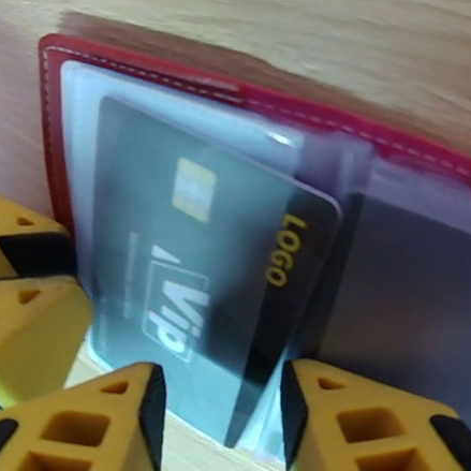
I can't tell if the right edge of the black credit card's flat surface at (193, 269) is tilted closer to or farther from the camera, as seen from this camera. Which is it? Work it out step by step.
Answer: Normal (right, down, forward): [-0.52, 0.40, -0.75]
Result: closer to the camera
